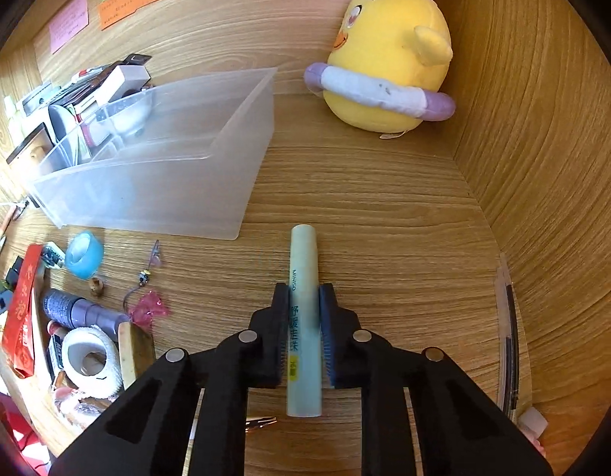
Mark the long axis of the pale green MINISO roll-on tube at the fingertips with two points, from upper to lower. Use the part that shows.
x=302, y=224 and x=305, y=417
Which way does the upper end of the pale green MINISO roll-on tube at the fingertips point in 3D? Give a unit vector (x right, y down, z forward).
(-0.02, -0.84, 0.55)
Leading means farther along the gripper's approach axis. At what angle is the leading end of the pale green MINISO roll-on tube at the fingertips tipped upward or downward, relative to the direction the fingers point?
up by 41°
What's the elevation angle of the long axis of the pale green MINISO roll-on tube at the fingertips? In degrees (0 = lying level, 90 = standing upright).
3°
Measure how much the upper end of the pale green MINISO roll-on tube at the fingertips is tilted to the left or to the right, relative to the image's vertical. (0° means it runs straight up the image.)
left by 1°
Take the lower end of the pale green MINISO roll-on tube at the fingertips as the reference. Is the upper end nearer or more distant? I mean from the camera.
more distant
